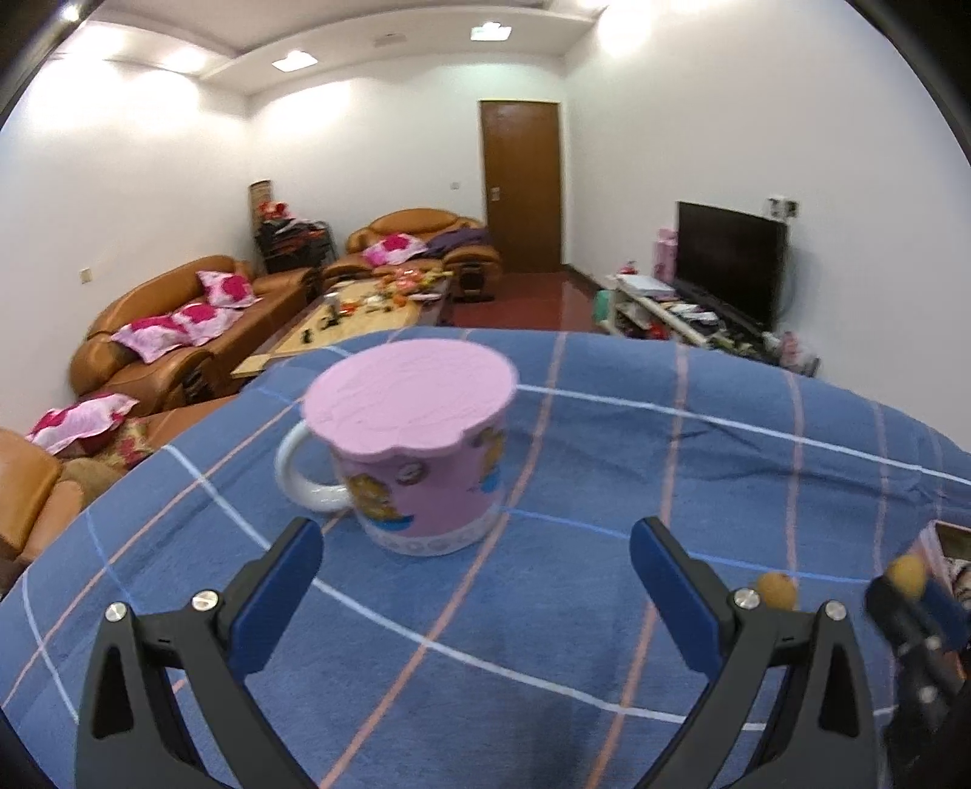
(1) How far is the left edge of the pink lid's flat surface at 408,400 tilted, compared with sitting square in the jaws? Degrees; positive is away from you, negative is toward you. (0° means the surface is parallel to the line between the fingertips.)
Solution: 4
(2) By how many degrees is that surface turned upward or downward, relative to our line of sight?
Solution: up by 58°
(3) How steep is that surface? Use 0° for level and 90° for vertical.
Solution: 4°
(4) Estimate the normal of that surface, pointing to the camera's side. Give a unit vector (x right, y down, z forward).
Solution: (-0.04, -0.84, -0.53)
